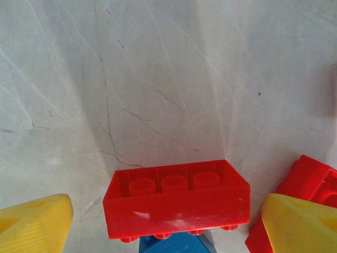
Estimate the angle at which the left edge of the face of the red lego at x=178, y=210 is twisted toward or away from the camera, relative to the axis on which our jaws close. Toward by 4°
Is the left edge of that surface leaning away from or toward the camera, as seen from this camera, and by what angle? Toward by 8°
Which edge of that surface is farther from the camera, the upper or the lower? Lower
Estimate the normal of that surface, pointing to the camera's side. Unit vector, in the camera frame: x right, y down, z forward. [0.08, 0.13, -0.99]
